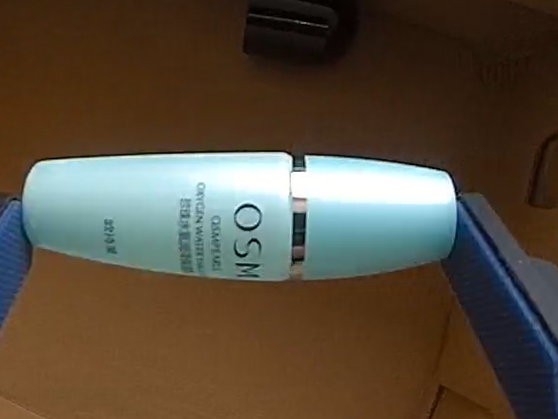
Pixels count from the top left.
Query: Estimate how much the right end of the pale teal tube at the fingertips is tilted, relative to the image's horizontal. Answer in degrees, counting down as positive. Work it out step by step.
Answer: Ends: right (x=456, y=220); left (x=21, y=199)
Result: 3
